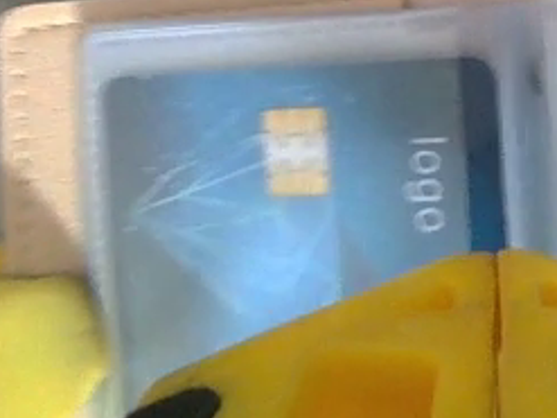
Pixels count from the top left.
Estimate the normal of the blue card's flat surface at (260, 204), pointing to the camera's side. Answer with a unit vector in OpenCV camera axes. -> x=-0.48, y=0.23, z=-0.85
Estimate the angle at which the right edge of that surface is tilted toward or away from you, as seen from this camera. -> 31° toward
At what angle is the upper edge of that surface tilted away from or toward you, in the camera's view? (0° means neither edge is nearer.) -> 15° toward
